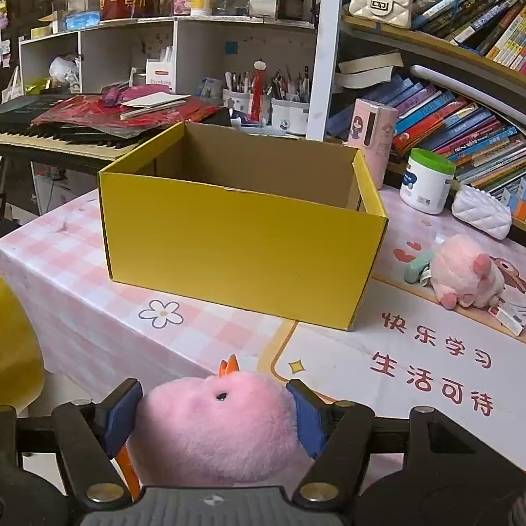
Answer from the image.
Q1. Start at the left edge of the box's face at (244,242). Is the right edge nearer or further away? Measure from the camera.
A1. nearer

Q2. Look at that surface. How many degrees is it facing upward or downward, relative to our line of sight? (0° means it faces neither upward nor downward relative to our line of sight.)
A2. 30° down

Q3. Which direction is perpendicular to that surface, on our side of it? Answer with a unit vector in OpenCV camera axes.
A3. x=-0.15, y=0.54, z=-0.83

